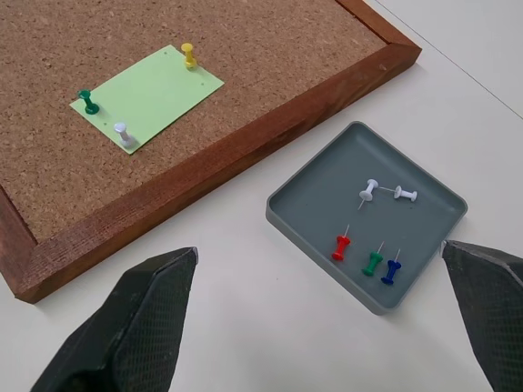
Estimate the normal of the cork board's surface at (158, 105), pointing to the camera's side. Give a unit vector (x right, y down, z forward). (0.08, -0.48, -0.87)
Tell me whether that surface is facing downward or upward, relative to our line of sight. upward
